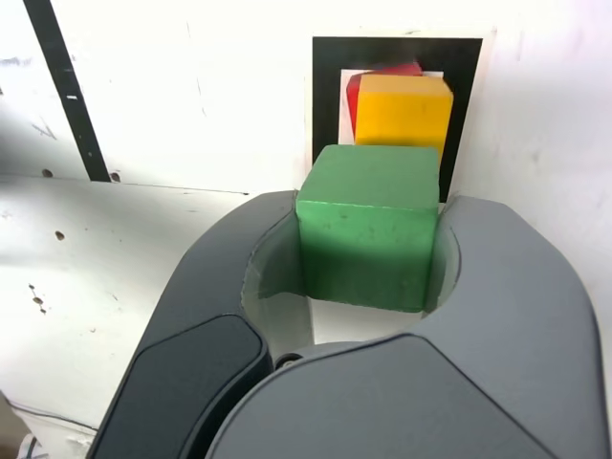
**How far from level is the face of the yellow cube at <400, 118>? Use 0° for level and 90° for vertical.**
2 degrees

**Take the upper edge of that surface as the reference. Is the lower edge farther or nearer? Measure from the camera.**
farther

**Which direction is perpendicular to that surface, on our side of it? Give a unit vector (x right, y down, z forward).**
(-0.16, 0.52, -0.84)

